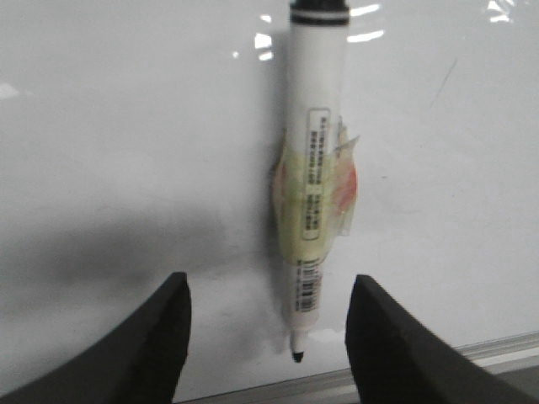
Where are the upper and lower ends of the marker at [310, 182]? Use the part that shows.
[324, 0] and [297, 362]
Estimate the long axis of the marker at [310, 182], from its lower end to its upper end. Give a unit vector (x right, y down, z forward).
(0.03, -0.89, -0.46)
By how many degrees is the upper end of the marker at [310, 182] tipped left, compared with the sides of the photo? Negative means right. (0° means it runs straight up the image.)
-4
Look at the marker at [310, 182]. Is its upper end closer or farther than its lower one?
Closer
